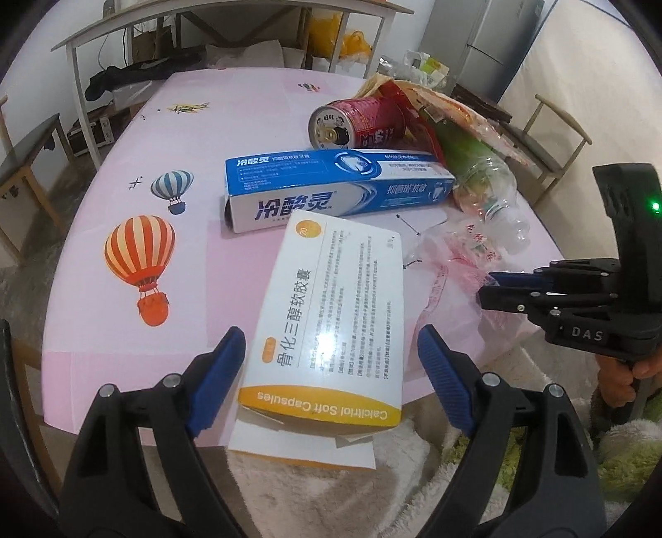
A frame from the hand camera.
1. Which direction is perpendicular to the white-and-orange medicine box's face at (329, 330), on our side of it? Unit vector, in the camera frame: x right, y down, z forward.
x=0.19, y=-0.55, z=-0.81
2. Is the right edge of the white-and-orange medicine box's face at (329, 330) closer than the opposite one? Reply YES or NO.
NO
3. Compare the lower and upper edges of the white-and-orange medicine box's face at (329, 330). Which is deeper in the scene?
The upper edge
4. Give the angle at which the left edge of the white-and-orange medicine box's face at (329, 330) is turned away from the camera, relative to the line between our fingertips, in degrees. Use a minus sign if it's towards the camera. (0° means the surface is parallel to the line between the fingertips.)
-10
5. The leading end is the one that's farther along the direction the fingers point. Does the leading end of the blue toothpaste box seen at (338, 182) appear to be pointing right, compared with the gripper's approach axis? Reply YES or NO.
YES
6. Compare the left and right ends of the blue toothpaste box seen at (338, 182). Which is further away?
The right end
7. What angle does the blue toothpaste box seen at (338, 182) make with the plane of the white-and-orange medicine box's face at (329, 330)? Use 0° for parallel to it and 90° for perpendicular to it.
0 deg
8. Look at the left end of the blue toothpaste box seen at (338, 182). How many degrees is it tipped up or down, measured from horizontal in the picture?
Down by 4 deg
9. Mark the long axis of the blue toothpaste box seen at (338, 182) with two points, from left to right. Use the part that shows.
(223, 195) and (454, 180)
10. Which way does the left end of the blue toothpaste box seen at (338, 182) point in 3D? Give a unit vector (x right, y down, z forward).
x=-0.92, y=0.19, z=-0.34
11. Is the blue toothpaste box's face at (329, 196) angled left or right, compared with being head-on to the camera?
Right
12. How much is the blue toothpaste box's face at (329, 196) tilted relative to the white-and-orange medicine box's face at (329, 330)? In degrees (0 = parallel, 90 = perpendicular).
84 deg
